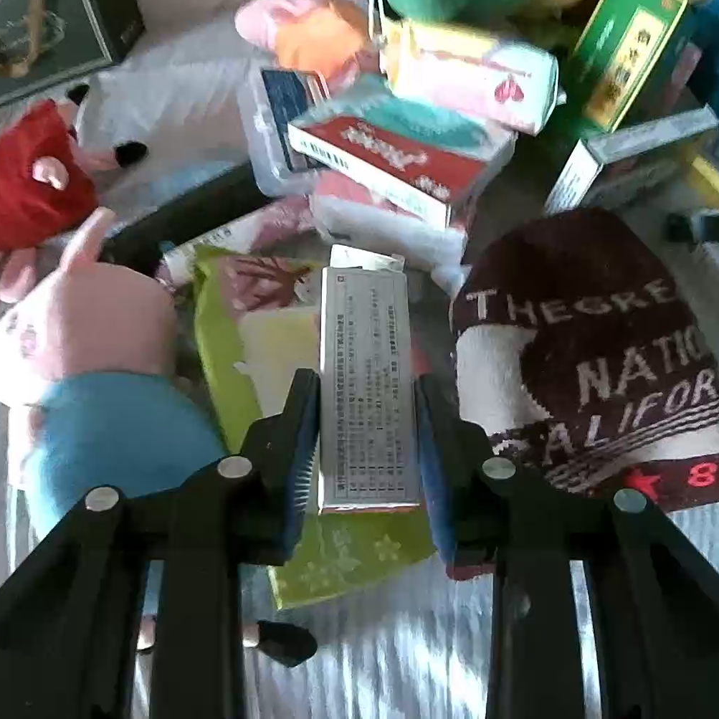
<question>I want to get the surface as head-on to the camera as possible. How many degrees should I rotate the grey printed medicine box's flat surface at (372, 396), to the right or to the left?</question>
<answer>Turn it left by 11°</answer>
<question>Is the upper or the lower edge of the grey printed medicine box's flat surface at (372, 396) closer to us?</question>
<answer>Lower</answer>
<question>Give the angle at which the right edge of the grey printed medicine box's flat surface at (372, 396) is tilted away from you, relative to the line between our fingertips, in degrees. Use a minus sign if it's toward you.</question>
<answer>8</answer>
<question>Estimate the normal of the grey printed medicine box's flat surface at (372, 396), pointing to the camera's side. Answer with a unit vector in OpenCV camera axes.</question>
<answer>x=0.15, y=-0.40, z=-0.90</answer>
